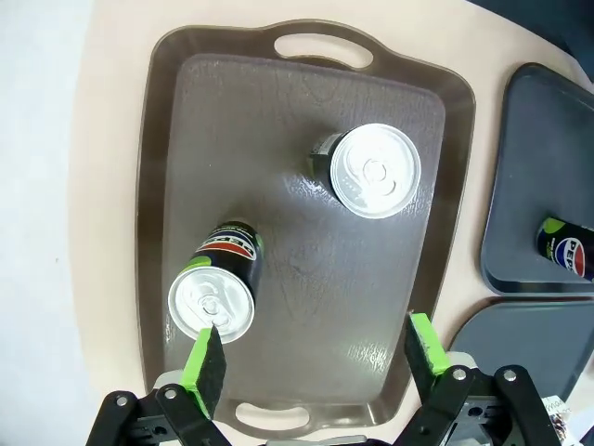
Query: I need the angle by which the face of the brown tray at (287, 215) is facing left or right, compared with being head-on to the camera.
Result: 2 deg right.
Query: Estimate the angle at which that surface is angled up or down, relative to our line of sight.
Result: 12 deg down.
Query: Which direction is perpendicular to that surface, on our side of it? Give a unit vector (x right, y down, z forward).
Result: x=0.07, y=0.23, z=-0.97
